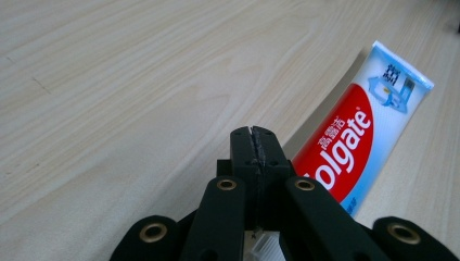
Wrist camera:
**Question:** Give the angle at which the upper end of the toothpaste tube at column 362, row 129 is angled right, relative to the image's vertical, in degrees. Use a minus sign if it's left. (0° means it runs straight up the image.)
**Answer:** 32

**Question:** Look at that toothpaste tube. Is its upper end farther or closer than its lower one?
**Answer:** Farther.

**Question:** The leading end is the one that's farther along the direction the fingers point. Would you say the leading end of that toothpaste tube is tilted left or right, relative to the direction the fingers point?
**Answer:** Right.

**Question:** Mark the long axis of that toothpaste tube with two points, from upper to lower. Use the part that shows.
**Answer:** column 410, row 51 and column 321, row 196

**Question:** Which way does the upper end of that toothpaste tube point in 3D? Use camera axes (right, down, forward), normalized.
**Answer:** x=0.64, y=-0.61, z=0.47

